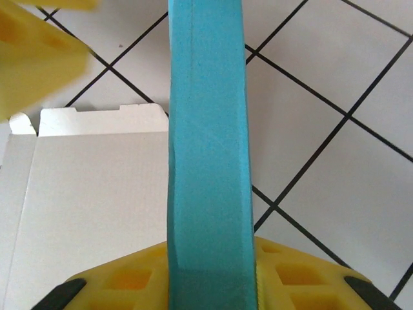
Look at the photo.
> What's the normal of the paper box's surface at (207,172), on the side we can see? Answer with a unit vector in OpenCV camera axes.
(0.02, -0.29, -0.96)
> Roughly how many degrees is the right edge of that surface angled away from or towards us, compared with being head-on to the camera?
away from us by 2 degrees
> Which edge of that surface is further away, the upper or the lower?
the upper edge
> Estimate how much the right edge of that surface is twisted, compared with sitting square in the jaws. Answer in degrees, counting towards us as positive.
-2
